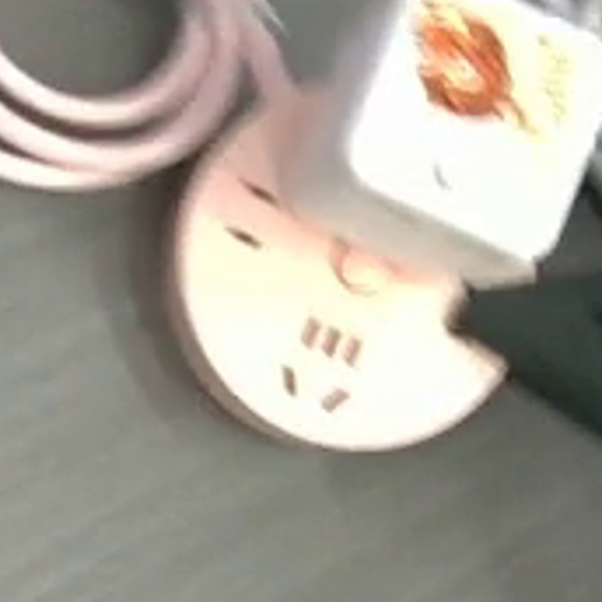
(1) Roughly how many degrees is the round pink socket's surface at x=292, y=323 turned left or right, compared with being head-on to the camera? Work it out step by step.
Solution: Normal (right, down, forward): x=0.28, y=-0.11, z=-0.96
Result: Right by 16 degrees.
